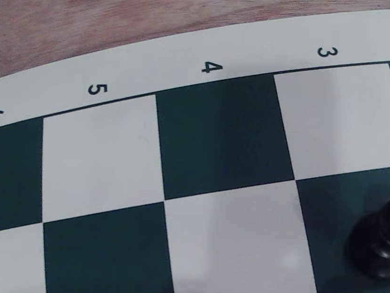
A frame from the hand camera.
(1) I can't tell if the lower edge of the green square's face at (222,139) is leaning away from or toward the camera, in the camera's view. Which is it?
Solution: Toward.
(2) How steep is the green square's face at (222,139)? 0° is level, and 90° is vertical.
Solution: 0 degrees.
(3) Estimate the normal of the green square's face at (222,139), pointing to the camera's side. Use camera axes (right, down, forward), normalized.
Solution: [-0.11, -0.47, -0.88]
